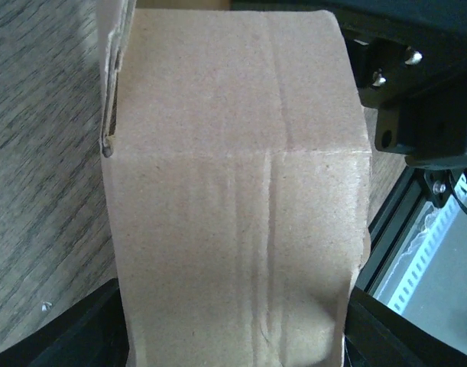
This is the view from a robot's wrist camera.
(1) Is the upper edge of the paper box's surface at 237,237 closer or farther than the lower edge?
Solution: closer
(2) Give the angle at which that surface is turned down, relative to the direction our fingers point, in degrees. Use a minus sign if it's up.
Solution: -7
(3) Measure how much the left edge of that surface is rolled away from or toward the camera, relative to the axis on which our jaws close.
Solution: 3° toward
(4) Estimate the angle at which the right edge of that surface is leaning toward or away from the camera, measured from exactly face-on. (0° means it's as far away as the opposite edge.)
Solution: 6° away
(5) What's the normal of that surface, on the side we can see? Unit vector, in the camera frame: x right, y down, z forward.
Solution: (0.08, 0.29, -0.95)
